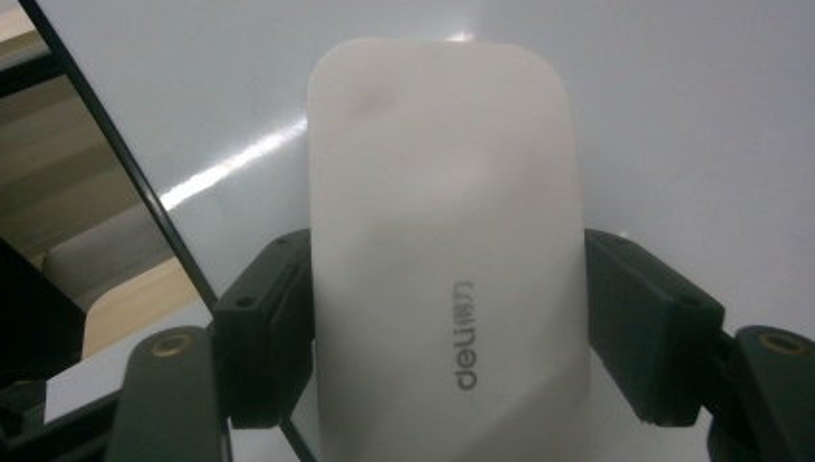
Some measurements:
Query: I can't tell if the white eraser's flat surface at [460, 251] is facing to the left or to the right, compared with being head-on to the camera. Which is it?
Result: to the right
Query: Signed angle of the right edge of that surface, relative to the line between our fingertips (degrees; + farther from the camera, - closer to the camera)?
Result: 8
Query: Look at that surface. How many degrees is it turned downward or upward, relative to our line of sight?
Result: upward by 3 deg
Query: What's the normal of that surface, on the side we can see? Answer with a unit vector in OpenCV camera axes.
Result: (0.15, -0.10, -0.98)
